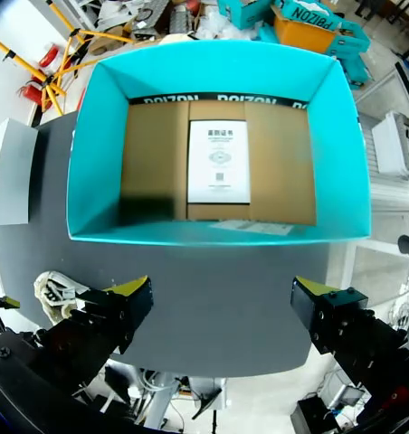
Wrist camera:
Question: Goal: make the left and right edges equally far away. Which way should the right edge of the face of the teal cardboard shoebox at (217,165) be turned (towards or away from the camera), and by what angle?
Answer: turn it away from the camera by 1°

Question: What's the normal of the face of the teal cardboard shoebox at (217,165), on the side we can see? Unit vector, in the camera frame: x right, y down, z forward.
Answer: x=-0.09, y=0.03, z=-1.00

